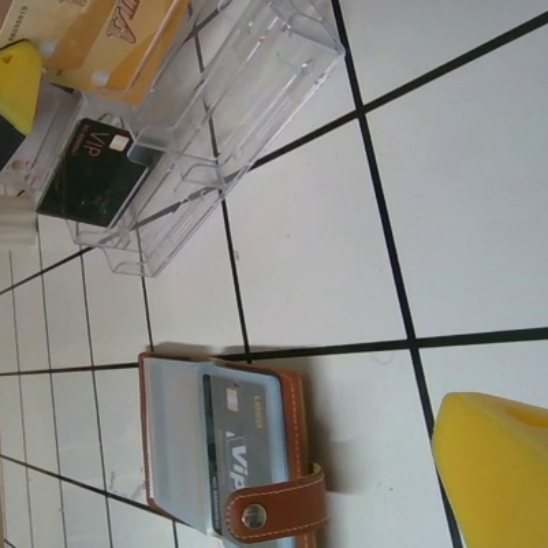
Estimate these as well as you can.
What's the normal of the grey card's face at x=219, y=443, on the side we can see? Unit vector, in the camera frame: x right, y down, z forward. (-0.74, 0.05, -0.67)
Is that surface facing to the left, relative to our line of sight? yep
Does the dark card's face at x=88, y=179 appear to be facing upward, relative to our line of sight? nope
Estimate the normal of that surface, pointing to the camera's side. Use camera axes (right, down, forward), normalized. (0.08, 0.79, -0.60)
